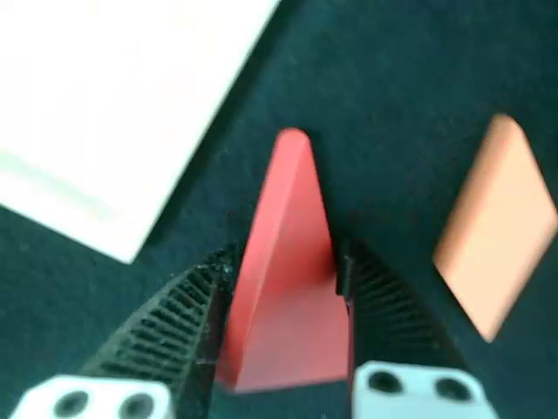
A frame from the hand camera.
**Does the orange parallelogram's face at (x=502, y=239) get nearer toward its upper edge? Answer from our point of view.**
yes

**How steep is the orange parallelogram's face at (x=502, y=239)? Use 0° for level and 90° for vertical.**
5 degrees

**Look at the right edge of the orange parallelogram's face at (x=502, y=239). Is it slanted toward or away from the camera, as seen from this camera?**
away from the camera

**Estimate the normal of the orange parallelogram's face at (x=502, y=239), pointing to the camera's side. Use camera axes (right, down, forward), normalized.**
x=0.09, y=0.47, z=-0.88

